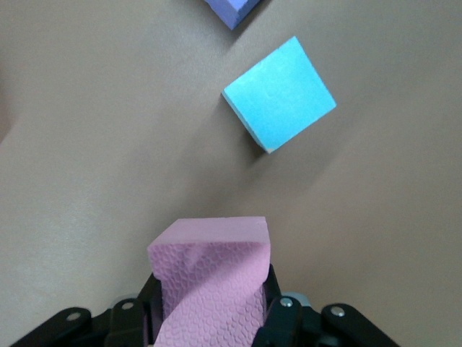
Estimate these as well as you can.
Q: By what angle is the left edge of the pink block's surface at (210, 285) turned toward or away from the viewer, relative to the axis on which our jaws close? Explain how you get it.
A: Normal (right, down, forward): [-0.06, -0.06, -1.00]
Line between the fingertips: [1.00, -0.01, 0.00]
Result: 4 degrees away
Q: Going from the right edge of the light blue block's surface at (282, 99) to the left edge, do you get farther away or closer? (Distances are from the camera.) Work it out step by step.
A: Normal (right, down, forward): [0.07, 0.24, -0.97]
Result: Closer
